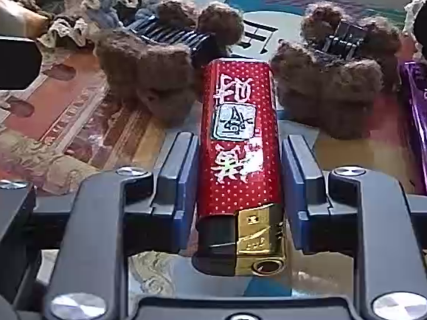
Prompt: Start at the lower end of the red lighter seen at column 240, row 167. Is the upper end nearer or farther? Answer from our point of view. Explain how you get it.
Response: Ends: upper column 238, row 58; lower column 243, row 276
Axis, lower to upper (right, down, forward): (0.02, -0.73, 0.69)
Result: Farther.

